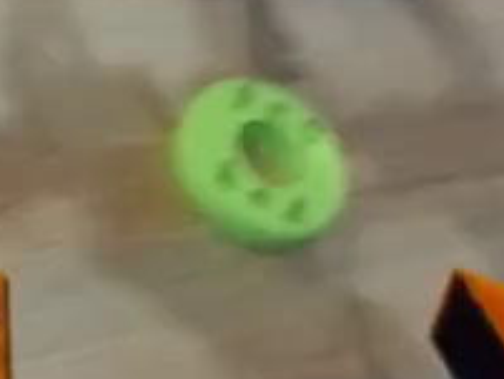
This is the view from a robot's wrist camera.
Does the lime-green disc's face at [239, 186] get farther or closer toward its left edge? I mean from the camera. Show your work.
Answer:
Normal (right, down, forward): (0.53, -0.46, -0.71)
Result: Closer.
